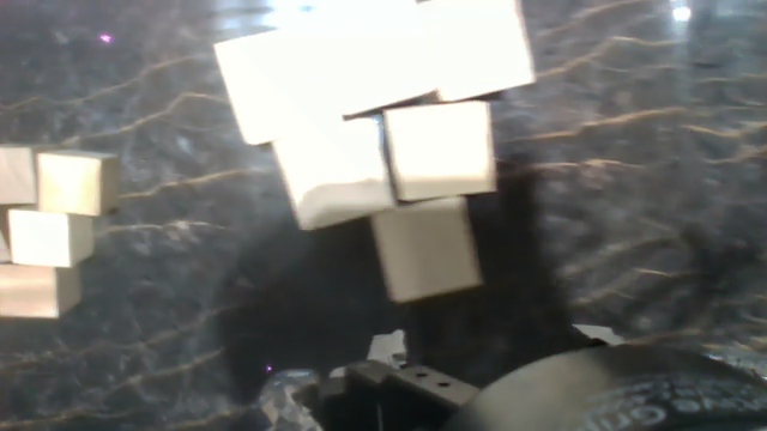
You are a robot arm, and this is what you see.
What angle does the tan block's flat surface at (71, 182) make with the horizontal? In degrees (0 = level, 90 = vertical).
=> 2°
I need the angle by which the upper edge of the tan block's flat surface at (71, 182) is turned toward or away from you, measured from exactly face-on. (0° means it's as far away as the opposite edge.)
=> Toward me by 6°
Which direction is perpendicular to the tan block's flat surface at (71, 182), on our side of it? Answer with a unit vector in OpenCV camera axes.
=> x=0.12, y=0.15, z=-0.98
